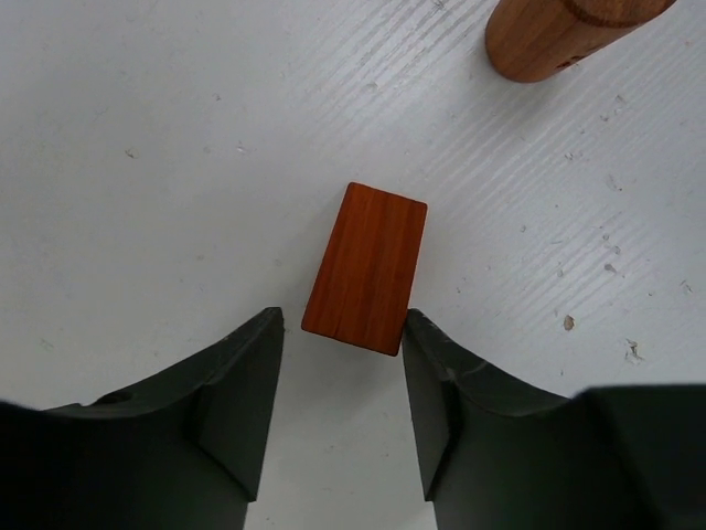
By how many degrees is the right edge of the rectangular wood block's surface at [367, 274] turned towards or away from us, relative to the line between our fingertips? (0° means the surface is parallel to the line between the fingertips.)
10° away from us.
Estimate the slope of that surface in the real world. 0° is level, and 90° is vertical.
31°.
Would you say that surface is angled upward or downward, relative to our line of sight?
Upward.
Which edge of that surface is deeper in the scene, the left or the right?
The right edge.
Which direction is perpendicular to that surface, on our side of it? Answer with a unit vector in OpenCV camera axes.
(0.16, -0.25, -0.95)
